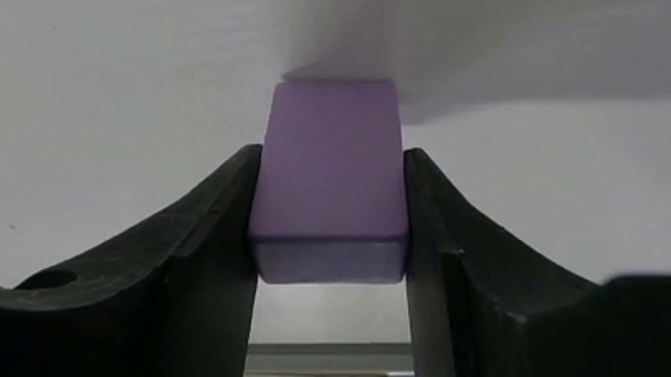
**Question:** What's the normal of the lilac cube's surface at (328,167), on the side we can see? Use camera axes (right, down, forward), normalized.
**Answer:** (-0.02, -0.69, -0.73)

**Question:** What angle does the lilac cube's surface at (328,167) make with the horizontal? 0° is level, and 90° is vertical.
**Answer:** 76 deg

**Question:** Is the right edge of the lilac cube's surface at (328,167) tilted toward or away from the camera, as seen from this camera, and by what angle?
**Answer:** 2 deg toward the camera

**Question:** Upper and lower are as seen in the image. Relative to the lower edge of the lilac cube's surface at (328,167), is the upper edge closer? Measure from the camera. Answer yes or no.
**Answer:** no

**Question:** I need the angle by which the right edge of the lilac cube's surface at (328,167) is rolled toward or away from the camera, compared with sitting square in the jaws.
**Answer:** 0 deg

